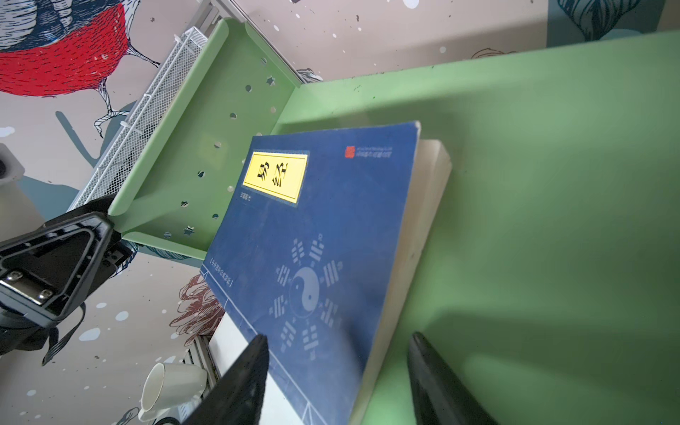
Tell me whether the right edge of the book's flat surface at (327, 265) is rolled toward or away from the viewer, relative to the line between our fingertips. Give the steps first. Normal (right, down, forward): (-0.66, -0.25, -0.71)
Line between the fingertips: (1.00, 0.00, 0.02)
Result: Toward the viewer.
